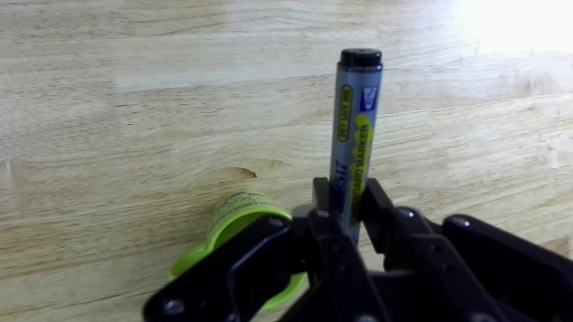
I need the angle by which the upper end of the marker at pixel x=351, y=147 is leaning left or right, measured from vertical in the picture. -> 5° right.
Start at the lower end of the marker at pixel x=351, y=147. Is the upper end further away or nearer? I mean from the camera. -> Nearer.
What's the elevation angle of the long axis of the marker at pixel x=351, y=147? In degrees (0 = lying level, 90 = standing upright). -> 21°.
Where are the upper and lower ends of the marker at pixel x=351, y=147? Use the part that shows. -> x=361, y=48 and x=342, y=242
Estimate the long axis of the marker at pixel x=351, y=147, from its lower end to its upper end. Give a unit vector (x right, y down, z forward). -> [0.00, -0.89, -0.45]
